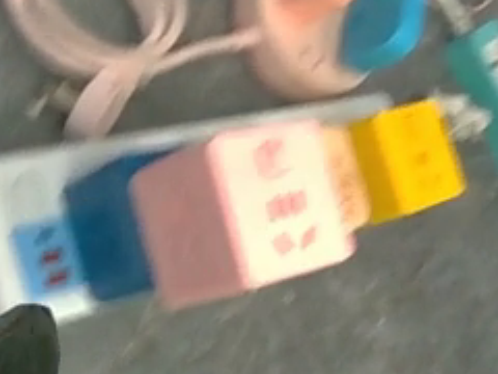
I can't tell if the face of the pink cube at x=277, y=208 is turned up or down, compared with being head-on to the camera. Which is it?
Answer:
Up.
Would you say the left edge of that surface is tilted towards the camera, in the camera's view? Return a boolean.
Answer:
True
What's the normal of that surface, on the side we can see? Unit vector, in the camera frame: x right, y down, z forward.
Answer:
(0.61, -0.23, -0.76)
